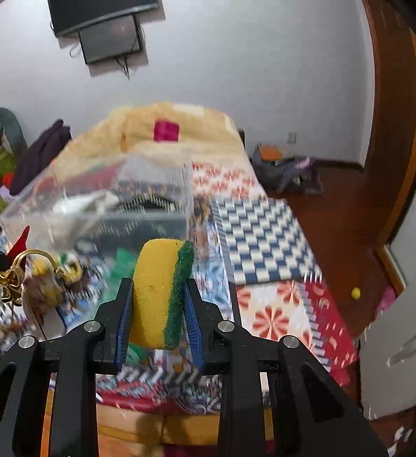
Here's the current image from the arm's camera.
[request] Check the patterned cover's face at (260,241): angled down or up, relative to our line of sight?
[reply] up
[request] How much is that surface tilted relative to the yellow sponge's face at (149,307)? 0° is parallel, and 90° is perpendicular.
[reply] 25 degrees
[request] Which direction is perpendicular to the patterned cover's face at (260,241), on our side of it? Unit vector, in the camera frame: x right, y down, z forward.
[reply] (0.04, -0.75, -0.66)
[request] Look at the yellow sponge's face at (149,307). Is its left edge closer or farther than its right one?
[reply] farther
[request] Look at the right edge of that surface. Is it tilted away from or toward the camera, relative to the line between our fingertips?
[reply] toward the camera
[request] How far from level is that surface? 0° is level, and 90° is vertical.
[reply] 25 degrees
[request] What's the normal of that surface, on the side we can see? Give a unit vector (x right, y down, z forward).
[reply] (-0.11, -0.42, -0.90)
